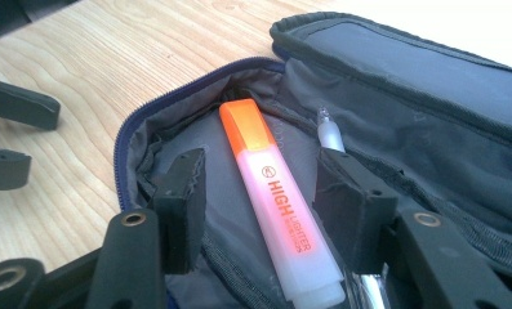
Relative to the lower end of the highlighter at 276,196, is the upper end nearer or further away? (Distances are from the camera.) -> Further away
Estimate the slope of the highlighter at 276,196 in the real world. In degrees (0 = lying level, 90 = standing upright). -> 0 degrees
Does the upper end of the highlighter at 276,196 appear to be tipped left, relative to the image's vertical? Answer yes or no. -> Yes
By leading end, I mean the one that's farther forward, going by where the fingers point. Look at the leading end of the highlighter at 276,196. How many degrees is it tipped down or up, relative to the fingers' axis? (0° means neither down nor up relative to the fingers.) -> 35 degrees up
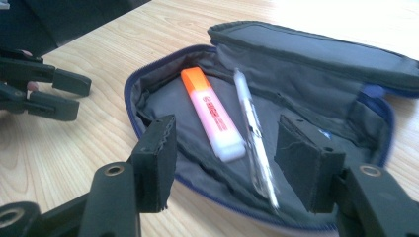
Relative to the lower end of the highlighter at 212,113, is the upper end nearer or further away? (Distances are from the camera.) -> Further away
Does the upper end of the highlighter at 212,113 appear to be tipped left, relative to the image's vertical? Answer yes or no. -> Yes
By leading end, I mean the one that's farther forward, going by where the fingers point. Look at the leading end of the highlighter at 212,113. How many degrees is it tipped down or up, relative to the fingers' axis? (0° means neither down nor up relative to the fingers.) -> 28 degrees up
